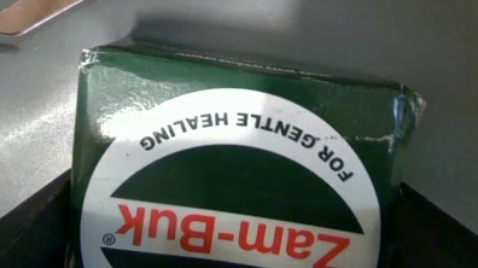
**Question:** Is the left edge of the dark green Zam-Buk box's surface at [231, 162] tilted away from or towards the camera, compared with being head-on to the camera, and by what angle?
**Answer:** 0 deg

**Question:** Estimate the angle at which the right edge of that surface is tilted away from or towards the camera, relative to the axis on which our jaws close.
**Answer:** 2 deg towards the camera

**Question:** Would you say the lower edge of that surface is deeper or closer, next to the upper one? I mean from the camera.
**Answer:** deeper

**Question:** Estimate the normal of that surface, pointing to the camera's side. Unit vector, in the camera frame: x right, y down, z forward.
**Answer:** x=0.02, y=0.22, z=-0.98

